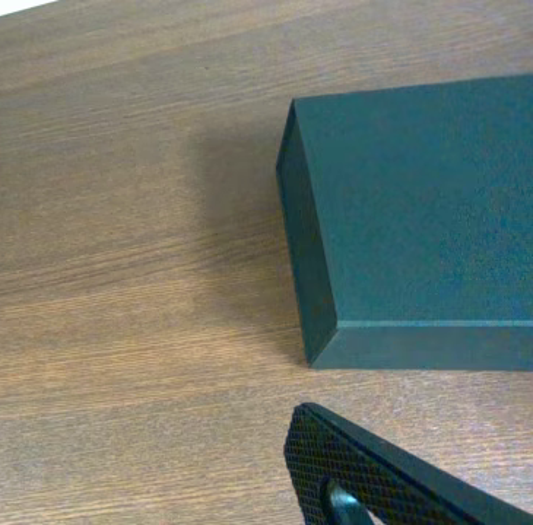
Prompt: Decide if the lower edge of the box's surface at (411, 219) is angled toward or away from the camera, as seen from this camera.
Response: Toward

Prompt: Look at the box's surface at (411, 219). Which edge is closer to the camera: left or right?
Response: Left

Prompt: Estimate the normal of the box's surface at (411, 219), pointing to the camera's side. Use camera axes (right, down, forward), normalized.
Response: (0.13, -0.48, -0.87)

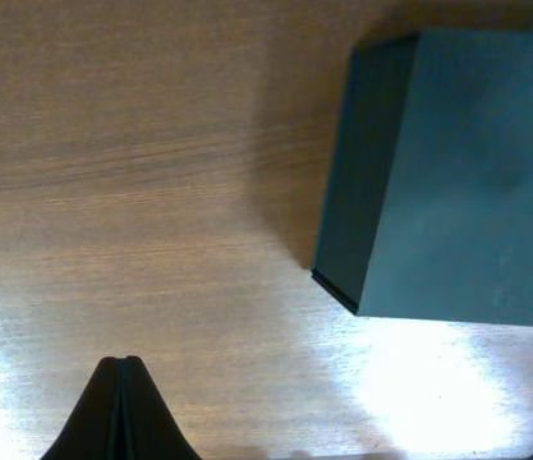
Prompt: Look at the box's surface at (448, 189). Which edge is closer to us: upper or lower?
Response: Upper

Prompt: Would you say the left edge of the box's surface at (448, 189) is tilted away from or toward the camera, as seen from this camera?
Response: Toward

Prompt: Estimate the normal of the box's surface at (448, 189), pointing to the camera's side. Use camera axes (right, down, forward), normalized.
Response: (0.26, 0.26, -0.93)

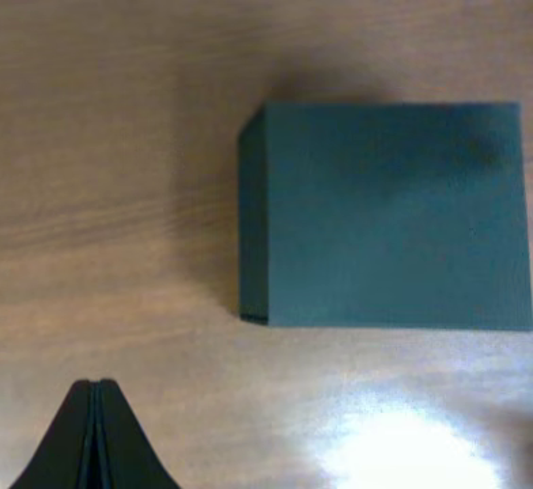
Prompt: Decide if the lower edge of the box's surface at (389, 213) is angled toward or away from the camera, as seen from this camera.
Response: Toward

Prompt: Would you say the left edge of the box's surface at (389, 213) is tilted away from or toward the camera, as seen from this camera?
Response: Toward

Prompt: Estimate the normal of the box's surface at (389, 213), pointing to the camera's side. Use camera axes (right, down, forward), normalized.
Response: (0.32, -0.09, -0.94)

